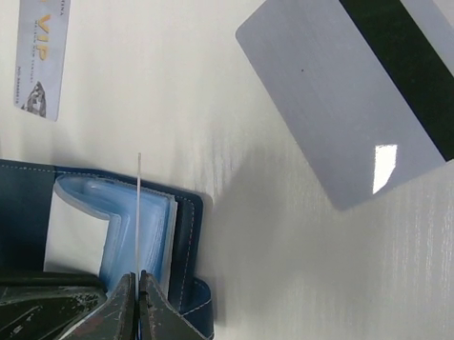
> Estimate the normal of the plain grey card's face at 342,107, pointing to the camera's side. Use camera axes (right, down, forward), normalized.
(-0.50, 0.03, -0.87)
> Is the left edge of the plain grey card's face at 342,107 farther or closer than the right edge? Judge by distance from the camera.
farther
